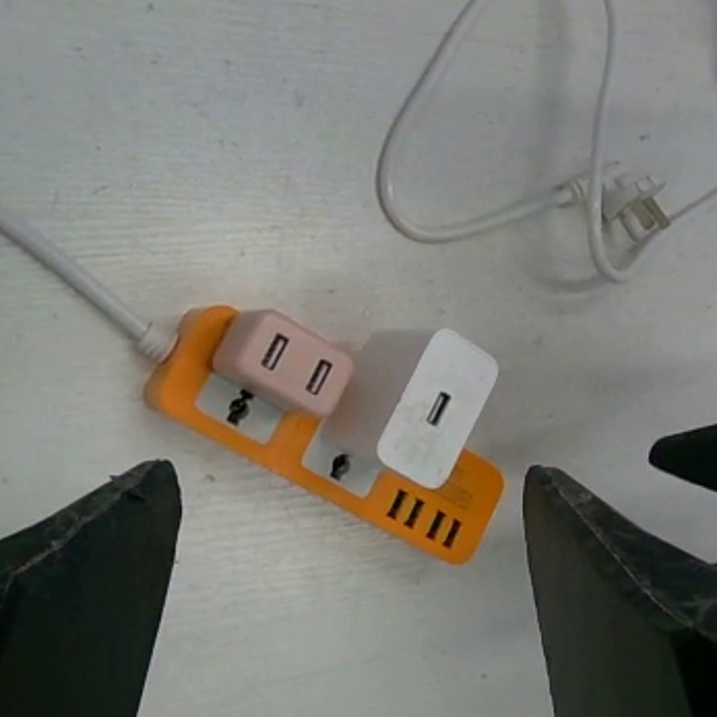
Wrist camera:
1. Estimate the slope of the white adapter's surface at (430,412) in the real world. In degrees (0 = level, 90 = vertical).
0 deg
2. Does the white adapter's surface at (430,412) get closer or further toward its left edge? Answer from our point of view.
closer
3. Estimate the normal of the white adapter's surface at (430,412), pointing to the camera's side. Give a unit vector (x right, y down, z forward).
(0.40, 0.02, -0.92)
